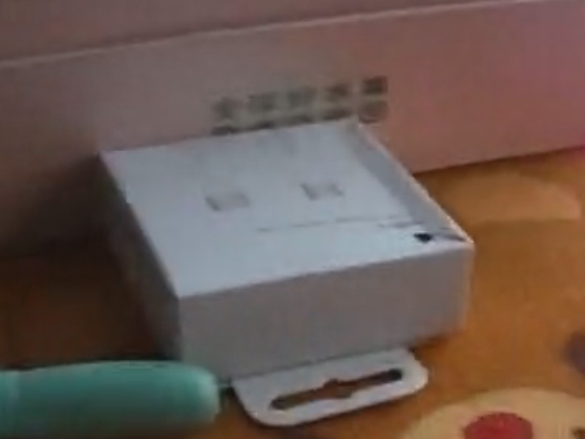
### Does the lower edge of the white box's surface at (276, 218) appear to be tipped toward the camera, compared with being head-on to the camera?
Yes.

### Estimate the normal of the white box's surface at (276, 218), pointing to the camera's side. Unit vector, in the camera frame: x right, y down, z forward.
x=0.06, y=-0.86, z=-0.51

